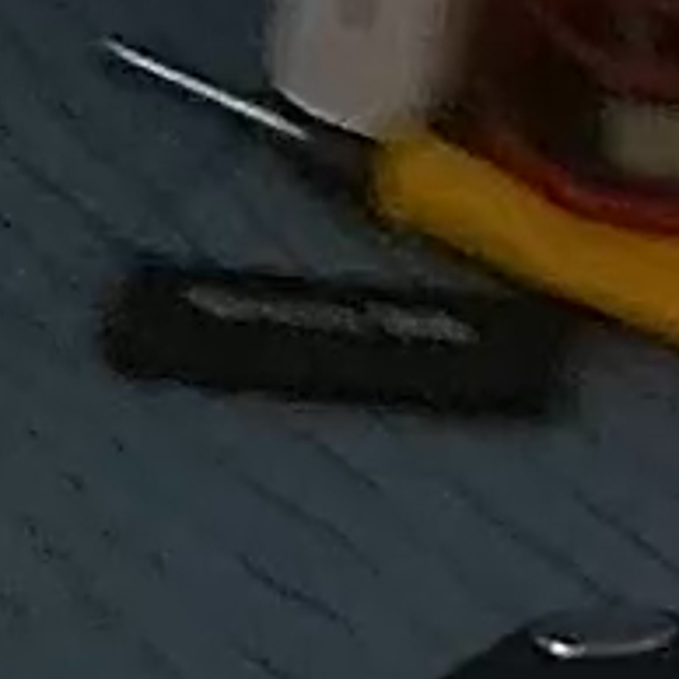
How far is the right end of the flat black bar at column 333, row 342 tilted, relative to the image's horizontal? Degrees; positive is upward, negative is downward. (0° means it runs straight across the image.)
-7
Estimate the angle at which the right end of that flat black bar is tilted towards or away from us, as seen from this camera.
towards us by 7°
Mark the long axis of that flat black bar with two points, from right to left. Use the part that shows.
column 569, row 367 and column 100, row 312
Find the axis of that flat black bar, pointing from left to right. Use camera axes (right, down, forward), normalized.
[0.99, 0.08, -0.11]
